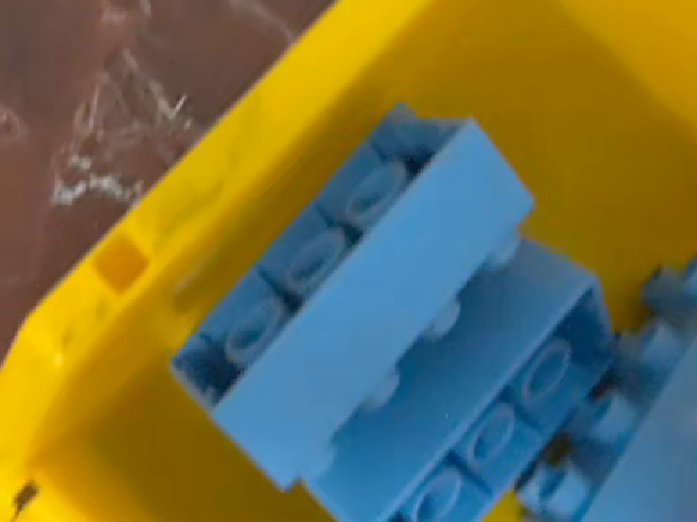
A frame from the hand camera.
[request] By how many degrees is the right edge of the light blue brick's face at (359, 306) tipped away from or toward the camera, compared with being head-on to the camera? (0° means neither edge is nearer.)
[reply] 23° away
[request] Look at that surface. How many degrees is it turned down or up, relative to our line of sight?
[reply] 7° down
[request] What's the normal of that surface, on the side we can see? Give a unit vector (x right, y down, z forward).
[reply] (0.37, 0.08, -0.92)
